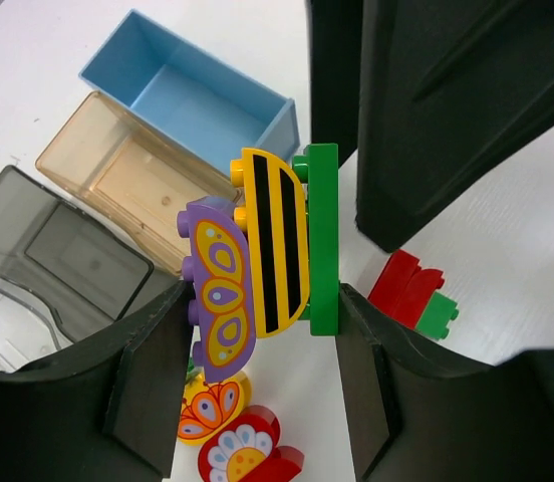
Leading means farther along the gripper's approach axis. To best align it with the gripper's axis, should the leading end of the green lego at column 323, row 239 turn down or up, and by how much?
Turn it 50° down
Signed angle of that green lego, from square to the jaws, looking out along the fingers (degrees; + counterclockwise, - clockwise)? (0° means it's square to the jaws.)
4
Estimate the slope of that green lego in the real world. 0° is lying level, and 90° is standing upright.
21°
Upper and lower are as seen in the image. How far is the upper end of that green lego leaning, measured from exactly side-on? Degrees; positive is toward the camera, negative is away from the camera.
10
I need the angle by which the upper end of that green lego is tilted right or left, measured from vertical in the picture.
3° left
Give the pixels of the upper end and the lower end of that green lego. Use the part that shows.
column 319, row 143 and column 327, row 335
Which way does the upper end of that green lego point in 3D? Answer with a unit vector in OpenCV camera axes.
x=-0.06, y=-0.98, z=-0.17
